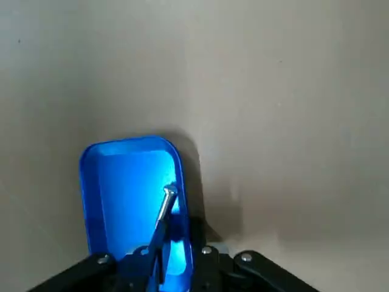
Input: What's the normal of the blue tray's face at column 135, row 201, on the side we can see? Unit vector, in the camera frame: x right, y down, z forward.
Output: (-0.37, 0.05, -0.93)
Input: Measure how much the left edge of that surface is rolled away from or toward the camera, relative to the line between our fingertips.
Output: 21 degrees away from the camera
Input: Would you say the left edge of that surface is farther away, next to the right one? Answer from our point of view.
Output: yes
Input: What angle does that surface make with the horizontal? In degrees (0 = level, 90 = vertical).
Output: 2 degrees
